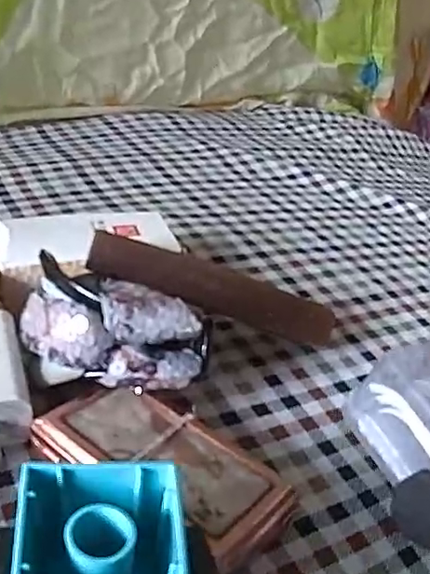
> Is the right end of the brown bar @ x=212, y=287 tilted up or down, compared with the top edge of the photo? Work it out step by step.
Ends: right x=332, y=333; left x=91, y=246
Result: Down.
